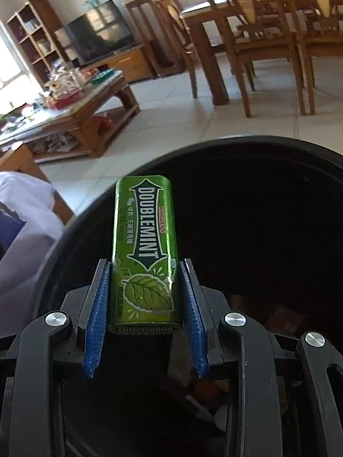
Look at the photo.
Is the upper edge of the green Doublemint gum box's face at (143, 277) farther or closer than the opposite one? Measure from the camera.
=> Farther.
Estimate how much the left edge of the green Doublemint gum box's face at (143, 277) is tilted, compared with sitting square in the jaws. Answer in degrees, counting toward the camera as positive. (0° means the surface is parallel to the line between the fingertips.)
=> -6
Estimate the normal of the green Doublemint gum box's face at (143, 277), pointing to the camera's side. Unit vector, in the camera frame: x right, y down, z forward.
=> [0.00, -0.43, -0.90]
